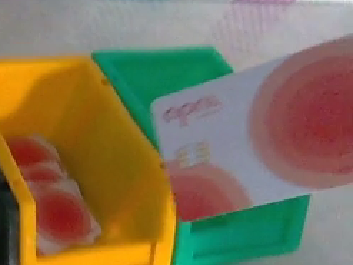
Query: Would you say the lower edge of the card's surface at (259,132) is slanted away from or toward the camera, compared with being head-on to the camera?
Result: toward the camera
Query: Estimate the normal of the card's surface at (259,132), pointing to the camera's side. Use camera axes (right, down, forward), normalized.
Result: [-0.23, -0.17, -0.96]
